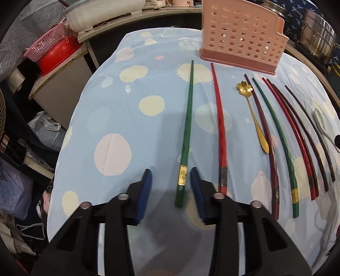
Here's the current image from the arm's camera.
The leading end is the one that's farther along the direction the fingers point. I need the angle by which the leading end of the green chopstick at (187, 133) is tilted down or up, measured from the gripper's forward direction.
46 degrees up.
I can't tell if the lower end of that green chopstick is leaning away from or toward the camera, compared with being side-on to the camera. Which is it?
Toward the camera.
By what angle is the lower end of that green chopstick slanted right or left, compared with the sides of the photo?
6 degrees left.
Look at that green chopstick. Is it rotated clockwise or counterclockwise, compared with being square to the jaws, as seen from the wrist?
Clockwise.
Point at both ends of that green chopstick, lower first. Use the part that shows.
(177, 207) and (192, 60)
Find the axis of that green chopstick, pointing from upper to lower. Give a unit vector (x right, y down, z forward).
(-0.15, 0.87, -0.47)
